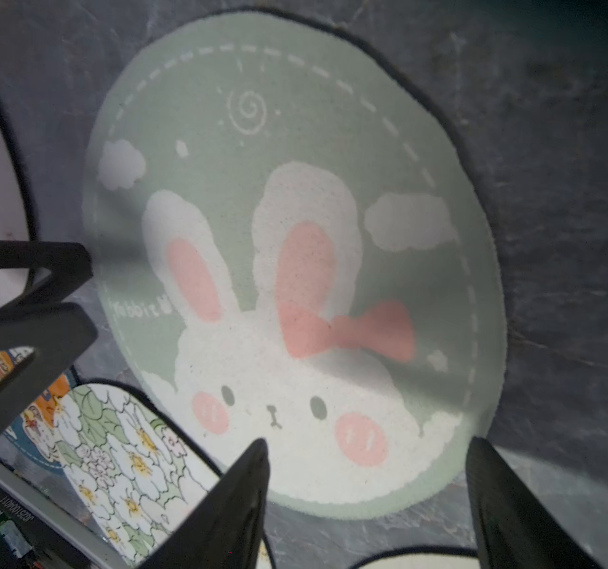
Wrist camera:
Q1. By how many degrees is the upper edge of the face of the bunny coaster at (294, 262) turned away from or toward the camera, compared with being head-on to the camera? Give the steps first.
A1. Normal (right, down, forward): x=-0.51, y=0.31, z=-0.81
Result: Toward the camera by 18 degrees

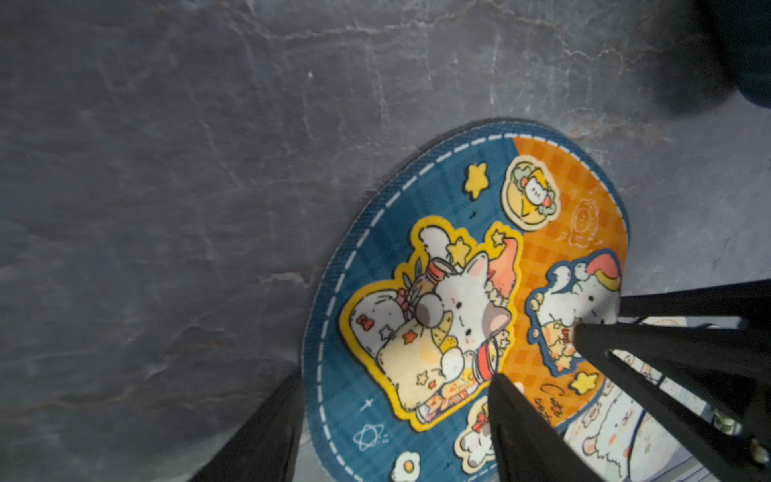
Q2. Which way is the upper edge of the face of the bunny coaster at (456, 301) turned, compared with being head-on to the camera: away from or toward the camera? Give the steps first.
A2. Normal (right, down, forward): x=0.35, y=0.22, z=-0.91
Result: Toward the camera

